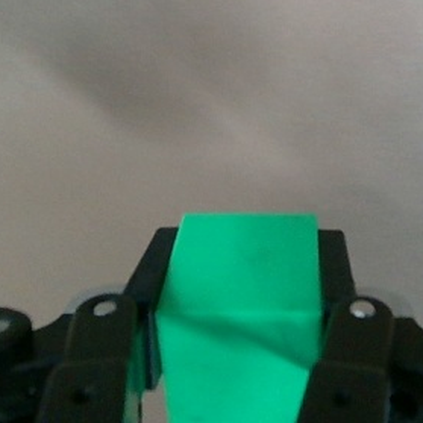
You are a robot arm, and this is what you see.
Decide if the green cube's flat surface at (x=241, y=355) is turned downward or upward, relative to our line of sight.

Downward

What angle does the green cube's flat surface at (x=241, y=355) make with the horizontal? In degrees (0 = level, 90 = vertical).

9°

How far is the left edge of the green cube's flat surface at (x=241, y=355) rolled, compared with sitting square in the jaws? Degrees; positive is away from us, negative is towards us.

-2

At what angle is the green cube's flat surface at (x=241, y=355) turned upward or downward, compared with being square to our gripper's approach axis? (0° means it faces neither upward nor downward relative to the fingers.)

Downward by 15°

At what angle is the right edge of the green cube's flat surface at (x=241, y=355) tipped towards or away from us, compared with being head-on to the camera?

Towards us by 2°

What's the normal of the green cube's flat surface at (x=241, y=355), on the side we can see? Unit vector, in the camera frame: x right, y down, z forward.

x=-0.08, y=0.55, z=-0.83

